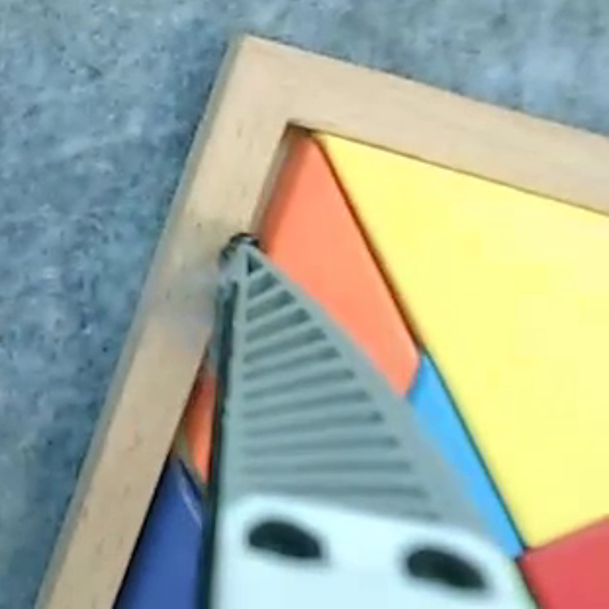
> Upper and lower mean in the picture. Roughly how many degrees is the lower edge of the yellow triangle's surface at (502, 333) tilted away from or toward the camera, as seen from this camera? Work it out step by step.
Normal (right, down, forward): x=0.28, y=0.31, z=-0.91
Result: away by 21°
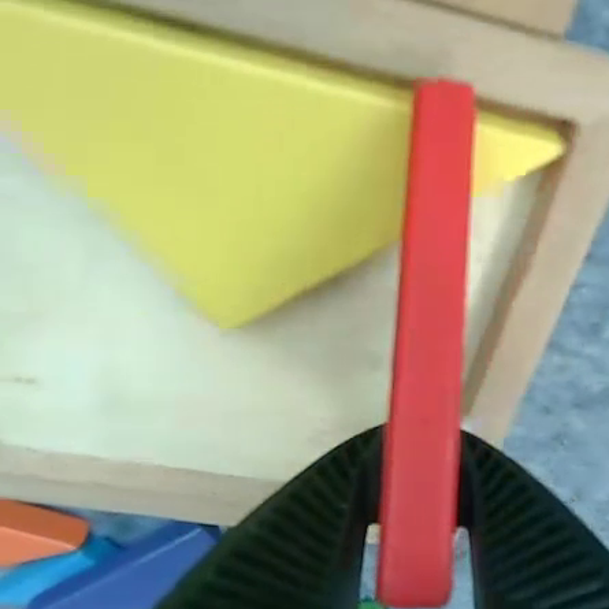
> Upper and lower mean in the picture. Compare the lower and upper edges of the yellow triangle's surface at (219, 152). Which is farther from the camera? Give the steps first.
Normal (right, down, forward): x=-0.15, y=0.55, z=-0.82
Result: lower
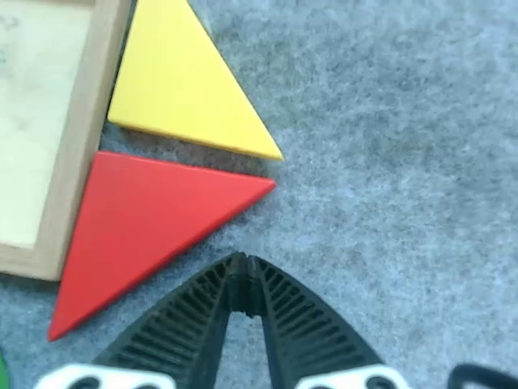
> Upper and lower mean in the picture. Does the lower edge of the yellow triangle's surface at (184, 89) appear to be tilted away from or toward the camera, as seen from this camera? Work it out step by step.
Normal (right, down, forward): x=-0.09, y=-0.12, z=-0.99
Result: toward
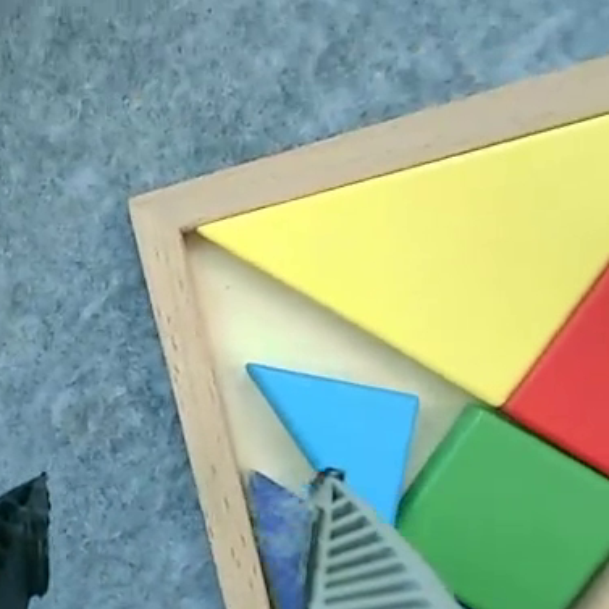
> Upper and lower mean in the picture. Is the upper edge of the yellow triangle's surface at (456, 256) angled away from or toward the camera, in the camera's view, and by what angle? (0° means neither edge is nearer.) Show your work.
Normal (right, down, forward): x=0.04, y=-0.02, z=-1.00
Result: away by 4°
